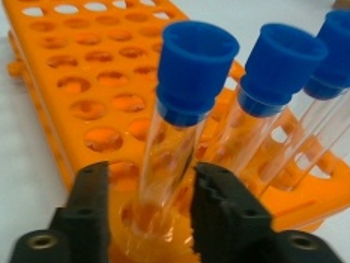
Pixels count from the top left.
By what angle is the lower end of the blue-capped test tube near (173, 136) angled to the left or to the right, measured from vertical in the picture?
16 degrees left
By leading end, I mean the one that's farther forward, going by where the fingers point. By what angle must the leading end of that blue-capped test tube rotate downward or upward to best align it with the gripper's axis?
turn it 54 degrees up
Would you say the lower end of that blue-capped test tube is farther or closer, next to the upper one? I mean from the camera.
farther
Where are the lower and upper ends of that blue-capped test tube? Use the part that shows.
(143, 238) and (206, 24)
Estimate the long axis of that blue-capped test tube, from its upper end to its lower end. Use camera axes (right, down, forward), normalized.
[-0.20, 0.70, 0.69]
